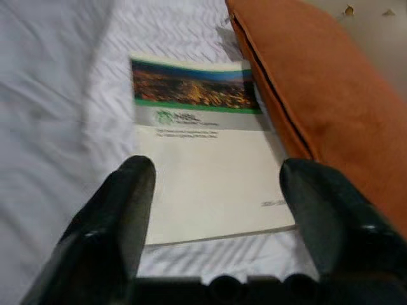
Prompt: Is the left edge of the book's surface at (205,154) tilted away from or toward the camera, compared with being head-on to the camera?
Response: Toward.

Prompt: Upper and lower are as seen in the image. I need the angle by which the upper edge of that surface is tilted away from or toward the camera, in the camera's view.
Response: Away by 35 degrees.

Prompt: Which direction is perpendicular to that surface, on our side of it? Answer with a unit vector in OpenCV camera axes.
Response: x=0.32, y=-0.54, z=-0.77

